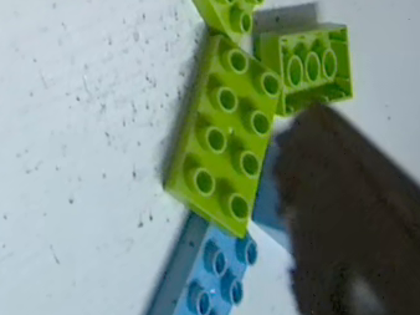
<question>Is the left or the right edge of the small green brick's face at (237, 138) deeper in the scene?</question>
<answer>the right edge</answer>
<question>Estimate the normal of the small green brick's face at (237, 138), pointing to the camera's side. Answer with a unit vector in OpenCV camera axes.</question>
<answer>(0.55, -0.03, -0.84)</answer>
